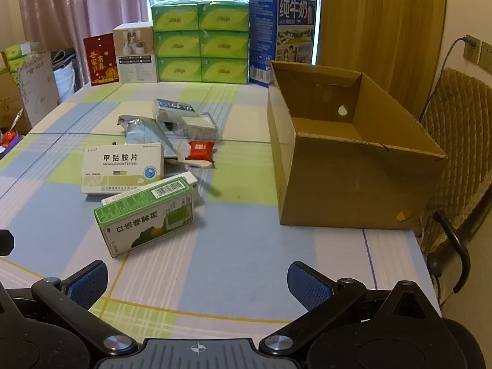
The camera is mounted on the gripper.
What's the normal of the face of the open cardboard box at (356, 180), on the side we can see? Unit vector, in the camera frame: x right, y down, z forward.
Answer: [-0.02, 0.62, -0.79]
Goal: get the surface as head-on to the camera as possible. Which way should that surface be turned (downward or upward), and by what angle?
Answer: turn it upward by 39°
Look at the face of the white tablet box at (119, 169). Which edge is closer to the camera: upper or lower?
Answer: the lower edge
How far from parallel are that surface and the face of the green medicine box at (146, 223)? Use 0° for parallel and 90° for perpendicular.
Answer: 54°
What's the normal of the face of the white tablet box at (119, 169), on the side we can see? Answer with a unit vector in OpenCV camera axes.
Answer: [0.12, -0.14, -0.98]
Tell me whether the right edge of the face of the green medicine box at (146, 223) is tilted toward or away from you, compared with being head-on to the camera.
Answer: away from me
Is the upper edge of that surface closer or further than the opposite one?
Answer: closer
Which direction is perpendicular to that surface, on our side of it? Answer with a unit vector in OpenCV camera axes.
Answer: [0.62, 0.51, -0.59]
